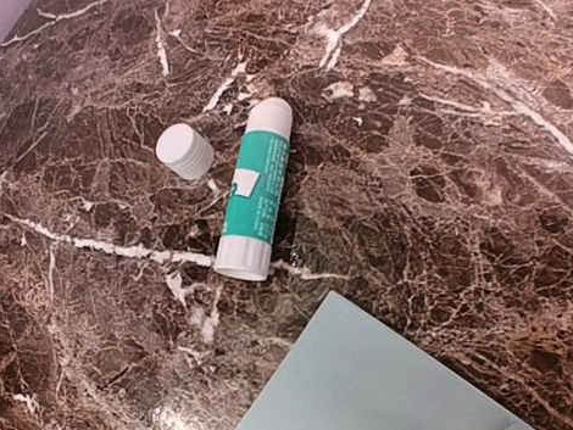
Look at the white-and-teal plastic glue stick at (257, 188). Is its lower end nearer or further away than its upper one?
nearer
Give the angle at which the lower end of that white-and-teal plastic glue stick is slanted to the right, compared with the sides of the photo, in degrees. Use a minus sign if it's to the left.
-10
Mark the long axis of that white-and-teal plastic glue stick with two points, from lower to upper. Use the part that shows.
(241, 279) and (273, 97)
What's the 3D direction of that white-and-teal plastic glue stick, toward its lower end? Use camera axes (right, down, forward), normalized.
(-0.15, 0.94, -0.32)
